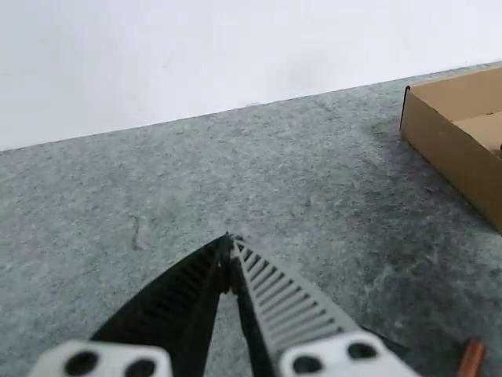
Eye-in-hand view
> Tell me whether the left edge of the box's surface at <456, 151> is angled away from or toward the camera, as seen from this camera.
away
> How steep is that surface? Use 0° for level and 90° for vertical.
89°
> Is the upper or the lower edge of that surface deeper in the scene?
lower
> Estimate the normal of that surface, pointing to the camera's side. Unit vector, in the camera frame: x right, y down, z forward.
(-0.98, 0.21, -0.04)
